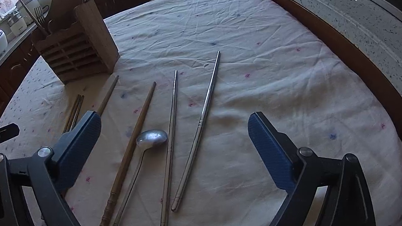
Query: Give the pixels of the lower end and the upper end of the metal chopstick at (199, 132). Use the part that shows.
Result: (172, 211) and (219, 50)
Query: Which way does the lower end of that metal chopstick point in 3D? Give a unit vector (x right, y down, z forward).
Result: [-0.22, 0.82, -0.52]
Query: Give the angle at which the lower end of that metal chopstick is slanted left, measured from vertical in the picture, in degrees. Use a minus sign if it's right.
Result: 16
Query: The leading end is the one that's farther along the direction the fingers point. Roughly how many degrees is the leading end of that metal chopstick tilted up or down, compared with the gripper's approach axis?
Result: Up by 28°
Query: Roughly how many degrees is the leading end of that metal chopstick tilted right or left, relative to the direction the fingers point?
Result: Right by 21°
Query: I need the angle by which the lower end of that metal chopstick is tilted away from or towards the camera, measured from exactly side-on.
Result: Towards the camera by 32°
